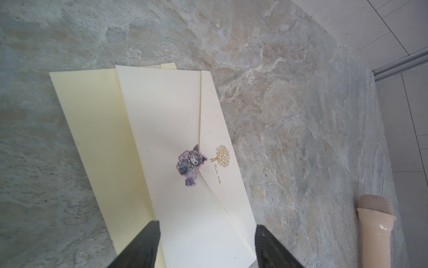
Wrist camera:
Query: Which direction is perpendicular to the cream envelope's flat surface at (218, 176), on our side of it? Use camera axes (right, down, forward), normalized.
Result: [0.51, -0.27, -0.82]
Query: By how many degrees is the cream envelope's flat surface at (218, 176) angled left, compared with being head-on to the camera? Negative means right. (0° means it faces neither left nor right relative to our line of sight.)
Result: -32
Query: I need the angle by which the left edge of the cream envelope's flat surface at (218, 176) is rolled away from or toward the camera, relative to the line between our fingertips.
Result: toward by 27 degrees
